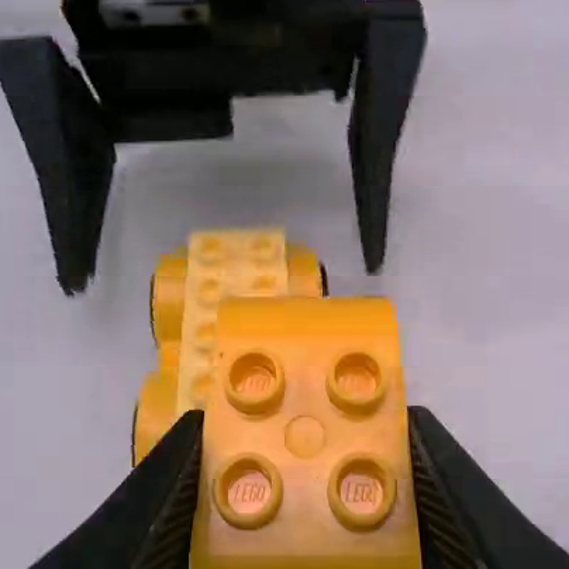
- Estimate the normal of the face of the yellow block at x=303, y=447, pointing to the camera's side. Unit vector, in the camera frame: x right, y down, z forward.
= x=-0.03, y=-0.49, z=-0.87
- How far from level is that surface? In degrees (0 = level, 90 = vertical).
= 9°
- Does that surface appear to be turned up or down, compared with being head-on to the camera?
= up
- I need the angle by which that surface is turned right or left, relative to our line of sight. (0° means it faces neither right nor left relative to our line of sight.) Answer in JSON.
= {"direction": "none", "degrees": 0}
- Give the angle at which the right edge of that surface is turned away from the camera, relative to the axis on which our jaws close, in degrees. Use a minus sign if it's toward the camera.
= 1
